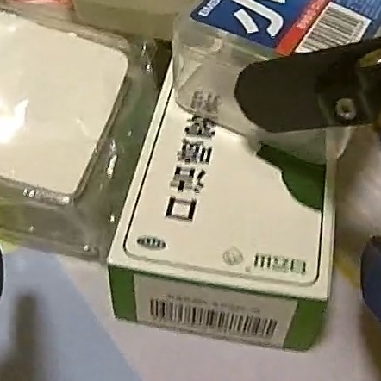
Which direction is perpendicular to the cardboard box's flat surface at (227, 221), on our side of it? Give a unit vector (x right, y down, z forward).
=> (0.05, -0.55, -0.83)
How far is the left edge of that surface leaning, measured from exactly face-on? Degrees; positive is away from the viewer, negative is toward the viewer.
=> -6
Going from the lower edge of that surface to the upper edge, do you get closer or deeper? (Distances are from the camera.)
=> deeper
